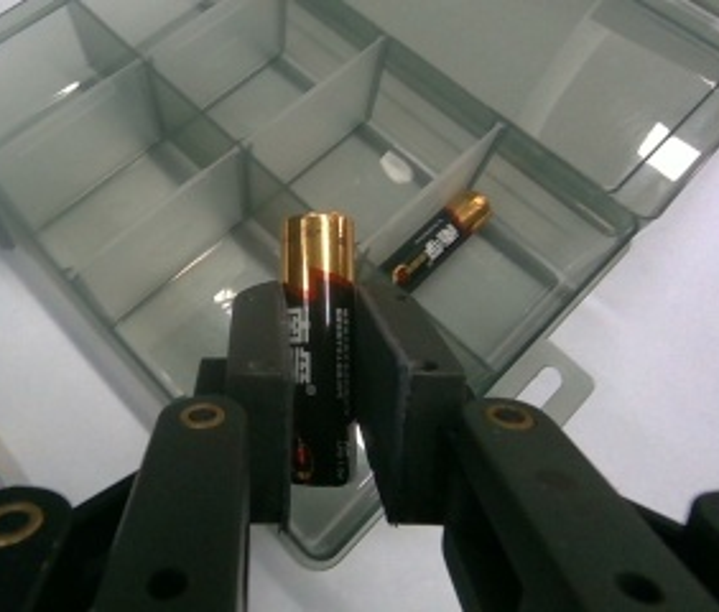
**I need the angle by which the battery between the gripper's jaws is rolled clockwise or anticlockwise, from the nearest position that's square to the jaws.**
0°.

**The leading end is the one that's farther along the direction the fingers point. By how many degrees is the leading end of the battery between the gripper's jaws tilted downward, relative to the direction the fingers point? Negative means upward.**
-62

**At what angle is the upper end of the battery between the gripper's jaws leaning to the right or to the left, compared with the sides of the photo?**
1° left.

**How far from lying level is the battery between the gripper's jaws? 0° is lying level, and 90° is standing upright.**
11°.

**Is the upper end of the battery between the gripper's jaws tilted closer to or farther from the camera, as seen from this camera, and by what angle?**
6° farther.

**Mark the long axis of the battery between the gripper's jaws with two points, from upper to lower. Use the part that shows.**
(318, 212) and (323, 486)

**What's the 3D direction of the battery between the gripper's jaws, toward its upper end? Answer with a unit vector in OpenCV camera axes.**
[-0.03, -0.99, 0.16]

